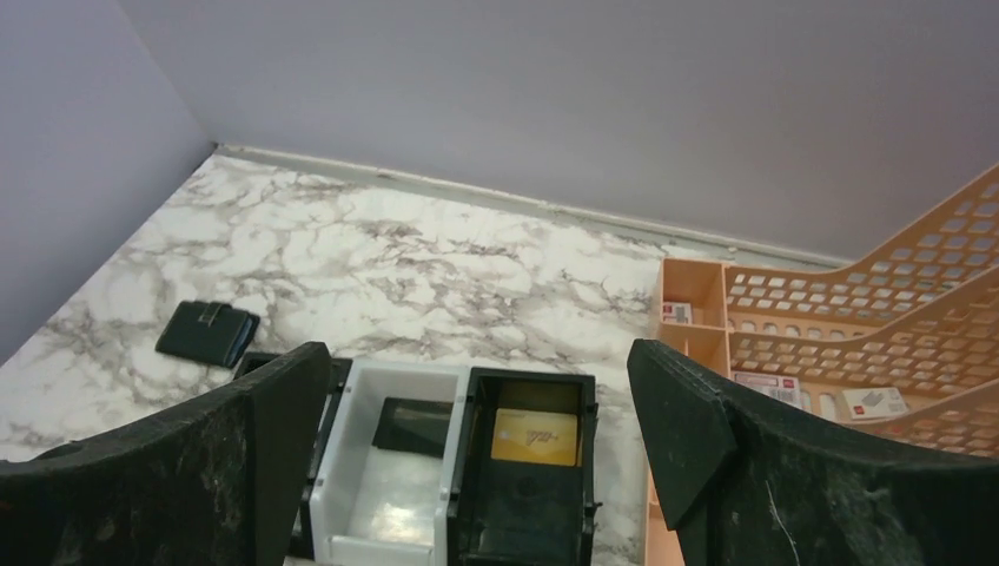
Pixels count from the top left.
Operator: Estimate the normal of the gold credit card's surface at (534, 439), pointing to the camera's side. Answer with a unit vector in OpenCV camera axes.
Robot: (-0.09, -0.58, -0.81)
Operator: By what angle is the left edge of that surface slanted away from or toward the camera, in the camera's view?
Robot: Away by 2 deg
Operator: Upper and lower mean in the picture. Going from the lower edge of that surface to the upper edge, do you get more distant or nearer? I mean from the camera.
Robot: More distant
